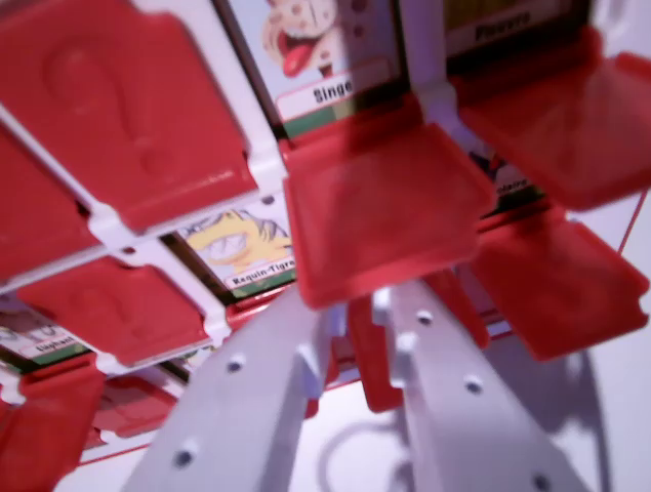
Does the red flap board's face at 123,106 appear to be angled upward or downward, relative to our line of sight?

Downward.

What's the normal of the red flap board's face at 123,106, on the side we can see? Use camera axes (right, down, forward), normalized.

[0.20, 0.68, -0.70]

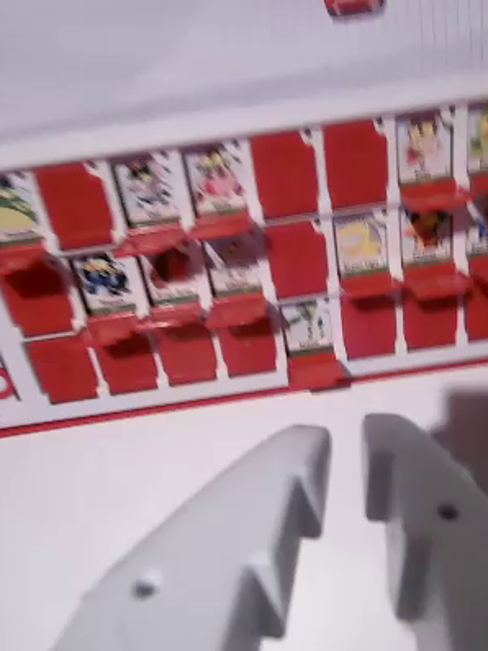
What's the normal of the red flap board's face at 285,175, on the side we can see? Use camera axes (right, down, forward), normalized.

[-0.06, 0.39, -0.92]

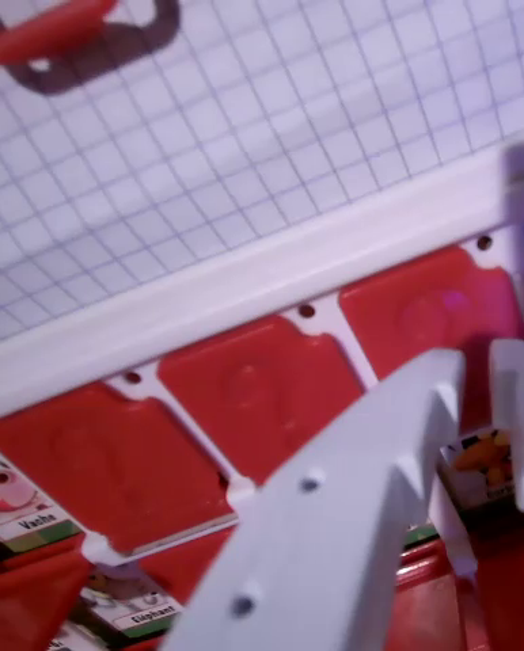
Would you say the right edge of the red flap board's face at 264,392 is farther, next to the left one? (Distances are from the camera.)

No.

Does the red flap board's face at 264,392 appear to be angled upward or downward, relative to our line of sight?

Downward.

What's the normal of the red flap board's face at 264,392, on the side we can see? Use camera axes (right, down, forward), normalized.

[-0.13, 0.47, -0.87]

